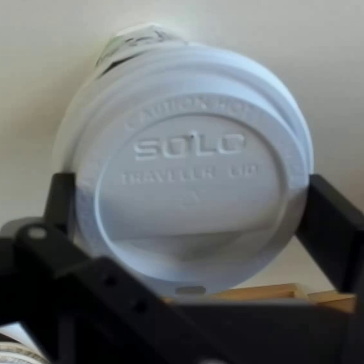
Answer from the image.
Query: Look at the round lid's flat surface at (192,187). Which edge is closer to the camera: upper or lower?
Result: the upper edge
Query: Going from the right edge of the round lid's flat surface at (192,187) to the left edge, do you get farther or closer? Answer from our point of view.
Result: closer
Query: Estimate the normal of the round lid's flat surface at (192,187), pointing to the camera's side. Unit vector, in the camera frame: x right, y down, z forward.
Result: (0.16, 0.48, -0.87)
